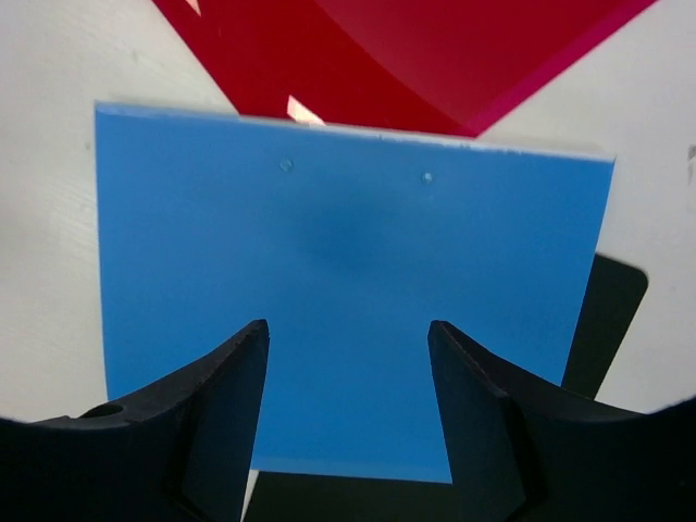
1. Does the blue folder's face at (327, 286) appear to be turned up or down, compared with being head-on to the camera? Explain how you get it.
Normal (right, down, forward): x=0.03, y=0.26, z=-0.97
Result: down
